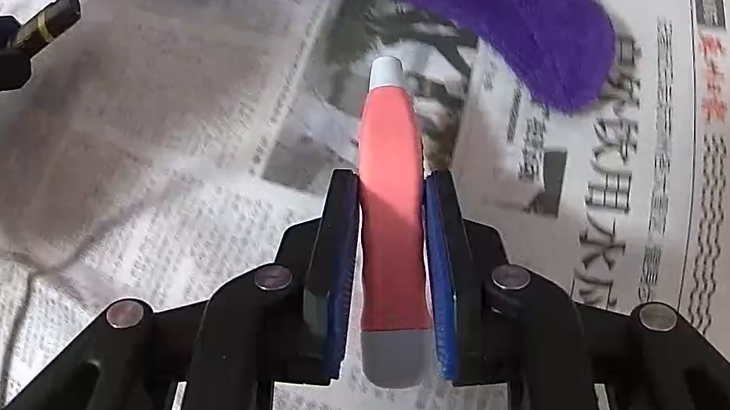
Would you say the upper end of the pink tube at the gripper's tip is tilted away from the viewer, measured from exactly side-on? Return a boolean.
True
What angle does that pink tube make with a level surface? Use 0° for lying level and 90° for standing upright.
3°
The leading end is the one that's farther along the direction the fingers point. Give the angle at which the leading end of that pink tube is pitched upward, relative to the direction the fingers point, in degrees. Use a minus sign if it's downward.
46
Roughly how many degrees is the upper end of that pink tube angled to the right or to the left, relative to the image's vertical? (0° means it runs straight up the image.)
2° to the left
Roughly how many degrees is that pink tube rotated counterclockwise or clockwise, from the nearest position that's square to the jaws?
3° counterclockwise
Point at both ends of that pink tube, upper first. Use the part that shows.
x=386, y=55 and x=399, y=388
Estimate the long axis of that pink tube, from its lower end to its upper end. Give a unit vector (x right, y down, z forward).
[-0.02, -0.98, 0.21]
